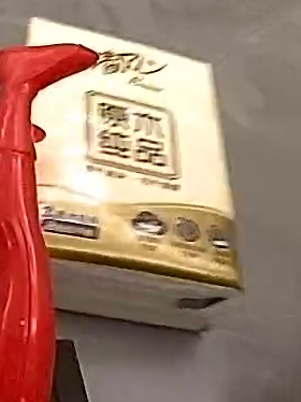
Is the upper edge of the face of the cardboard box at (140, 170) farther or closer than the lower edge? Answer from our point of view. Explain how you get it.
Normal (right, down, forward): [0.40, -0.55, -0.73]
Result: farther
